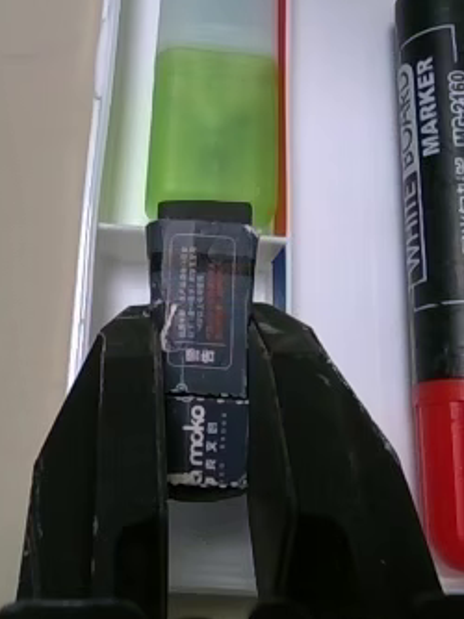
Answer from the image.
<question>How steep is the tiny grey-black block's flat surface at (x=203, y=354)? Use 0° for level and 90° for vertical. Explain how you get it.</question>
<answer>Normal (right, down, forward): x=0.18, y=-0.11, z=-0.98
Up: x=0.13, y=-0.26, z=-0.96
Result: 9 degrees</answer>
